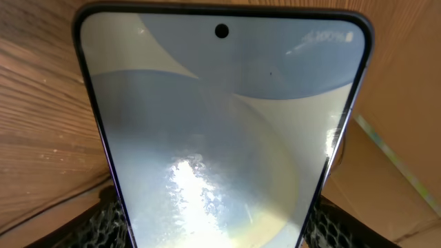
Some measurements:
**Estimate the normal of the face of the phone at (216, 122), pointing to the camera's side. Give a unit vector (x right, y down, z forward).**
x=-0.04, y=0.48, z=-0.88

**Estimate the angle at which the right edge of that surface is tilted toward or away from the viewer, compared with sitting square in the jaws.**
toward by 2 degrees

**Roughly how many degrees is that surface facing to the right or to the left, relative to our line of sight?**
left by 3 degrees

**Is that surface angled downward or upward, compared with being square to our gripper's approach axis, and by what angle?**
down by 3 degrees

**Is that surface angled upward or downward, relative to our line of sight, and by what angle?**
down by 28 degrees

